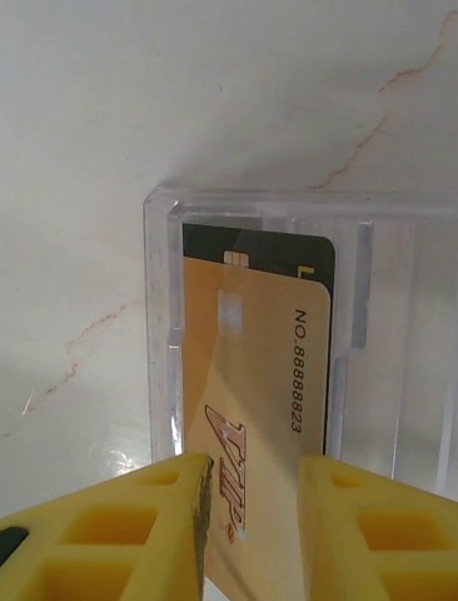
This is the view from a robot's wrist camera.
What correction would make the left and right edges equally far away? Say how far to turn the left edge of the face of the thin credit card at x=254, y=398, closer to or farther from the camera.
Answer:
turn it closer to the camera by 43 degrees
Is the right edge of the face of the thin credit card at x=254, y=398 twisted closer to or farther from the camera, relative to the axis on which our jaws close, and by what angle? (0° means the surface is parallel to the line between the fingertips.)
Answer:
closer to the camera by 41 degrees
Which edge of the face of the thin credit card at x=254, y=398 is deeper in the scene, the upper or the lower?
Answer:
the lower edge
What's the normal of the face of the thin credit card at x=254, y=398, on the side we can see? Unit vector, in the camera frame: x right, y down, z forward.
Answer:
(-0.69, 0.13, -0.71)
